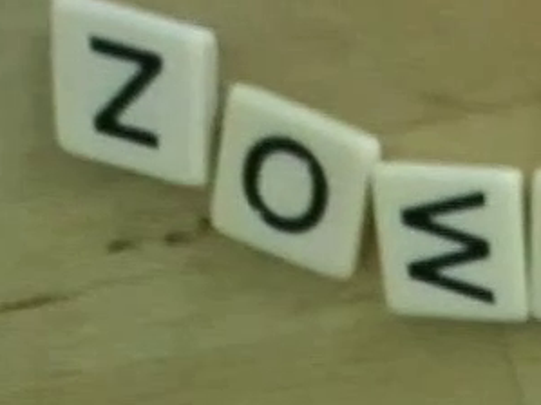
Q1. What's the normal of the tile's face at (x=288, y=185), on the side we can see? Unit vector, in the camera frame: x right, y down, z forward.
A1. [-0.44, 0.17, -0.88]

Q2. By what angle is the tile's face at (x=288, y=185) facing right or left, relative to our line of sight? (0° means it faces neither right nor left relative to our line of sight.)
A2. left by 26°

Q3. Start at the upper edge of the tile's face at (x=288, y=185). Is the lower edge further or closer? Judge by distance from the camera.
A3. further

